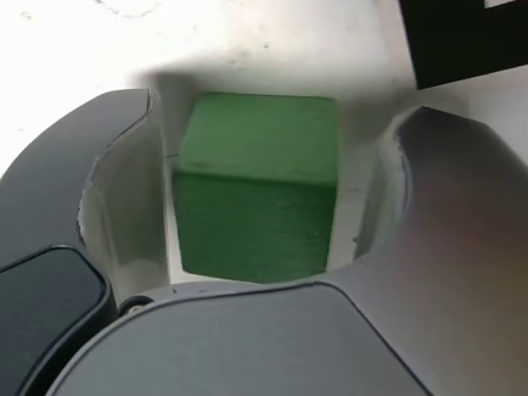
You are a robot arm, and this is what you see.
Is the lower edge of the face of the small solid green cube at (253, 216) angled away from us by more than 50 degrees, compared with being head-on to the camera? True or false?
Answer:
false
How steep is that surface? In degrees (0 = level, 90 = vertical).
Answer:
6 degrees
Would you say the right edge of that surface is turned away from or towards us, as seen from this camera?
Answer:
towards
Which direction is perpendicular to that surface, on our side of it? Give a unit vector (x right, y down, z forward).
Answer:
(-0.11, 0.60, -0.79)
